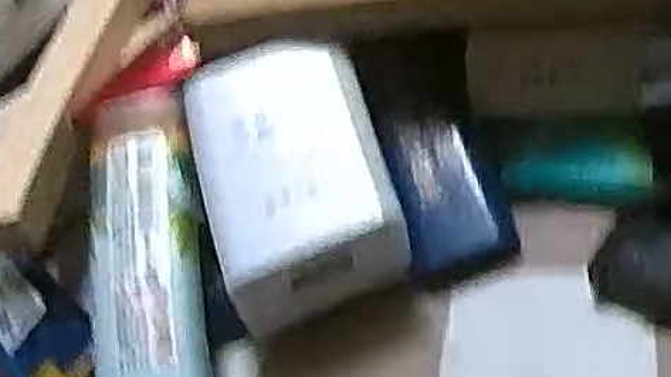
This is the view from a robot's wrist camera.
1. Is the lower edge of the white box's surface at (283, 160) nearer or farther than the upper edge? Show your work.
Normal (right, down, forward): [-0.18, -0.51, -0.84]
Result: Nearer.
